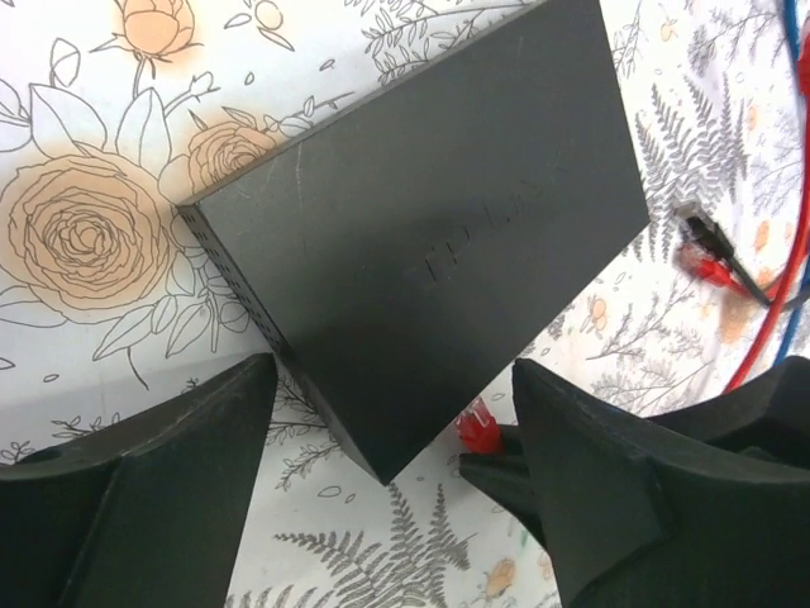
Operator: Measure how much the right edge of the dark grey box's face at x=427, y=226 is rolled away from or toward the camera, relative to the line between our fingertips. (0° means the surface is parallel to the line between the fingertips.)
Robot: 33° away
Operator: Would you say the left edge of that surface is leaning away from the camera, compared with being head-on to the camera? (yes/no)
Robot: no
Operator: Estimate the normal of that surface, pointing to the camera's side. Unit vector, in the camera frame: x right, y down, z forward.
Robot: x=0.56, y=0.13, z=-0.82
